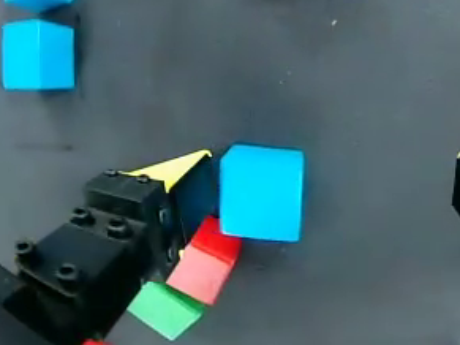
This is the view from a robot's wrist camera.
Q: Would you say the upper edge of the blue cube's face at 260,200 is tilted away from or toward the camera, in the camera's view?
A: Toward.
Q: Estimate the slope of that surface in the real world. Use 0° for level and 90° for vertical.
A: 1°.
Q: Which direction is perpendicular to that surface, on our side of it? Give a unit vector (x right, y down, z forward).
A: x=-0.18, y=0.27, z=-0.95
